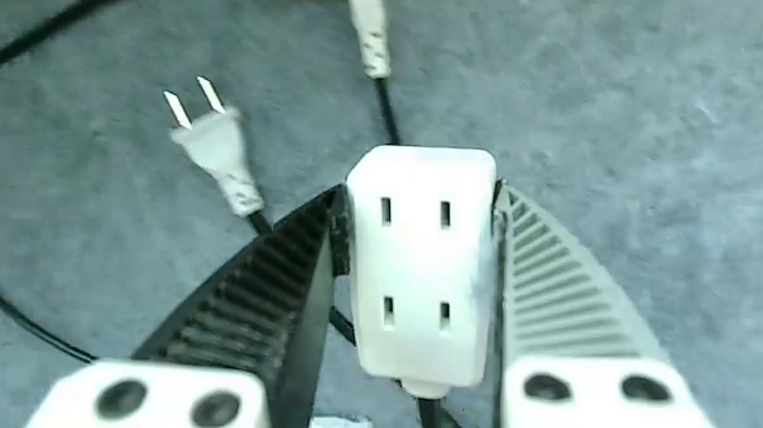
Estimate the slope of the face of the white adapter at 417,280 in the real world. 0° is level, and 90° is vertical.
9 degrees
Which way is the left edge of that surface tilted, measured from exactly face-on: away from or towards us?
Away
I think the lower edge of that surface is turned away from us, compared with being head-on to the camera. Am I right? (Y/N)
Y
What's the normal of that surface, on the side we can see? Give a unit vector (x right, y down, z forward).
[-0.25, 0.32, -0.91]
